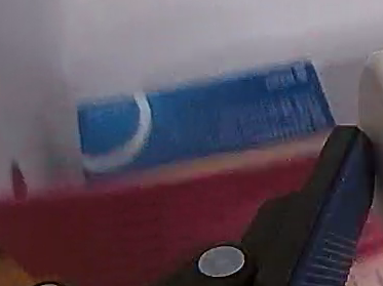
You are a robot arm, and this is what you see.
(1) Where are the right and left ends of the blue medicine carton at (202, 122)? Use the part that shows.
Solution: (327, 94) and (78, 148)
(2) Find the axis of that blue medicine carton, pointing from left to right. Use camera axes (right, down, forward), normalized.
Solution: (0.97, -0.23, 0.02)
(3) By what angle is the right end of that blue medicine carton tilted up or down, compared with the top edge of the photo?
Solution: up by 12°
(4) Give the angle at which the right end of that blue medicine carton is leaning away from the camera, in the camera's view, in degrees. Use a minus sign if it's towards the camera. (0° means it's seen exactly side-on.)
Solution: 3
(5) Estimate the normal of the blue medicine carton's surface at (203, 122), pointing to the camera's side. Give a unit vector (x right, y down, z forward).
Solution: (-0.11, -0.51, -0.86)
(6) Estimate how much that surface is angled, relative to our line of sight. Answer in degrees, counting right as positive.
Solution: -6
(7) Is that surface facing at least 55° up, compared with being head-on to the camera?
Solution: nope
